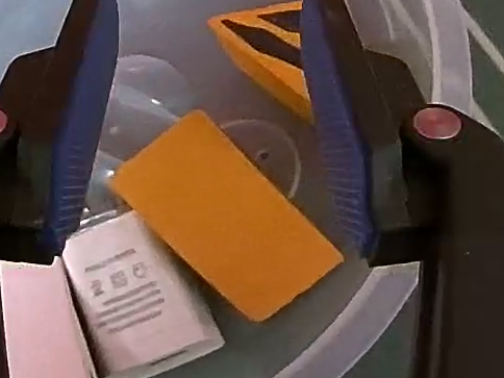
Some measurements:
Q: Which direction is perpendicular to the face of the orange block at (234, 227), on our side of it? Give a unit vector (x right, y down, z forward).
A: (0.07, 0.15, -0.99)
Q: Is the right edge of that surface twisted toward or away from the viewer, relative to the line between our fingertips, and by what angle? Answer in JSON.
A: {"direction": "toward", "degrees": 1}
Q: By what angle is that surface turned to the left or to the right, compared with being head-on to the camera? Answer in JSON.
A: {"direction": "right", "degrees": 2}
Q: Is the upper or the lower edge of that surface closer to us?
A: the upper edge
